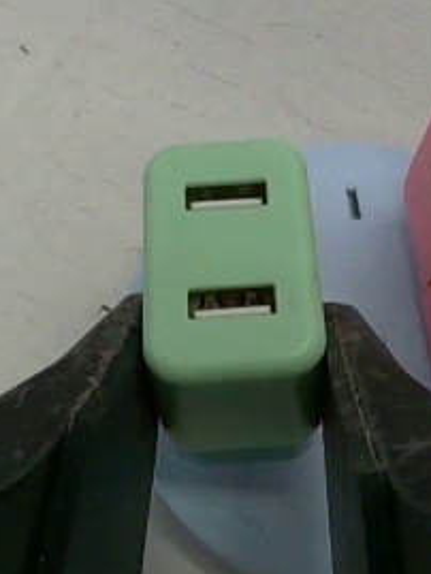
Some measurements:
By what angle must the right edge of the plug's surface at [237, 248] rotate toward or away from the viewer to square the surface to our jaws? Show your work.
Normal (right, down, forward): [-0.07, -0.42, -0.91]
Line between the fingertips: [1.00, 0.00, -0.08]
Result: 0°

